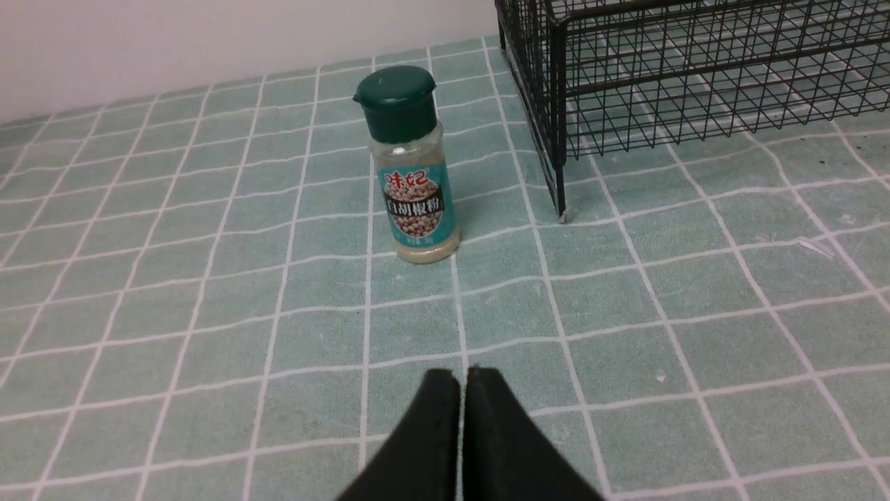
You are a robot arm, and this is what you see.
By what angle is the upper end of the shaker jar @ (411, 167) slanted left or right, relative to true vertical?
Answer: 1 degree right
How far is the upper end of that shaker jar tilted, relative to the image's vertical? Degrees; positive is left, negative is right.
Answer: 10
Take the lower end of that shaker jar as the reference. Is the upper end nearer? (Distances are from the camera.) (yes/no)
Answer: Yes
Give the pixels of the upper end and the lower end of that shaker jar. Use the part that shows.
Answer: (393, 65) and (428, 263)
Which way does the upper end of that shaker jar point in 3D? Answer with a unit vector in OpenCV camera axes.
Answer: [-0.11, -0.75, -0.65]
